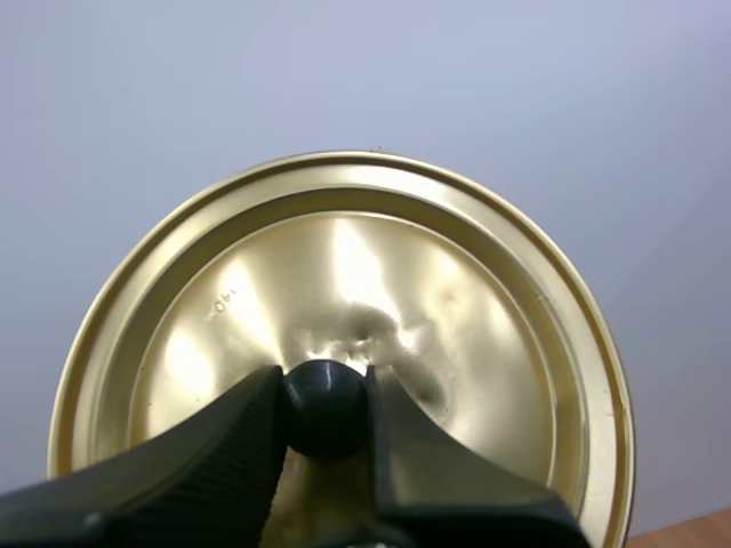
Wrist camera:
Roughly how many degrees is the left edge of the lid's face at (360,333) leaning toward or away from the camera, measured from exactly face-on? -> away by 3 deg
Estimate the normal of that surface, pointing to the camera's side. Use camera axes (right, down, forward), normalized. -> [-0.05, -0.20, -0.98]
